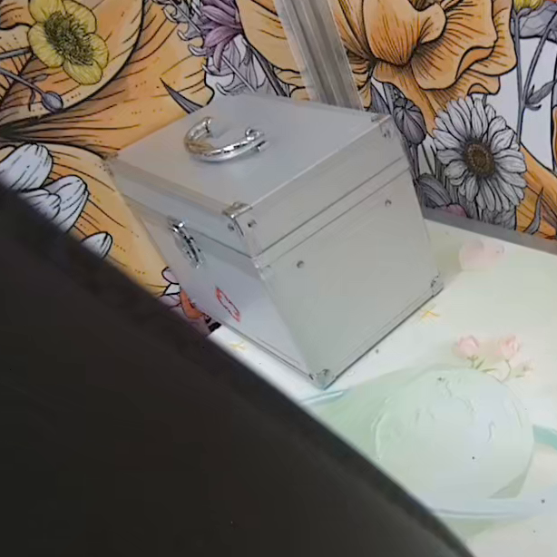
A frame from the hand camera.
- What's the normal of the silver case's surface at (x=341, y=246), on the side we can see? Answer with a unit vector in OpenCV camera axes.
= x=0.48, y=0.25, z=-0.84
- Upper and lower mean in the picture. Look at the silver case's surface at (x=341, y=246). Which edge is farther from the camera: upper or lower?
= Lower
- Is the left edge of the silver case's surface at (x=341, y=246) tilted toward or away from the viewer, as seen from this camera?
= Toward
